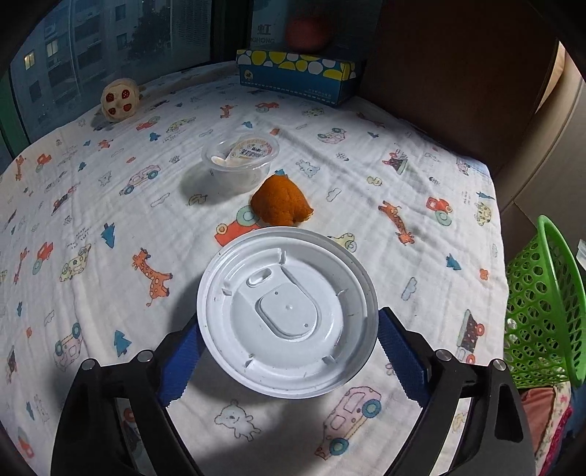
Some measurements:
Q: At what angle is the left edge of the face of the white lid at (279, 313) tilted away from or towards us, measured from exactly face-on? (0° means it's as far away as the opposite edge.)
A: 3° towards
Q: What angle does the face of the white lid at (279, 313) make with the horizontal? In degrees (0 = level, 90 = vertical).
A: 2°
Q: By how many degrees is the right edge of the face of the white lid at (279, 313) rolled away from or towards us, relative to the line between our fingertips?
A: 5° away
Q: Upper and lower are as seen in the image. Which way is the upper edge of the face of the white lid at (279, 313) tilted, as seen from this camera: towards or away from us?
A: away
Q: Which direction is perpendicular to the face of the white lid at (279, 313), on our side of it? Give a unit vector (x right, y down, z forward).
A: x=0.11, y=-0.58, z=-0.80
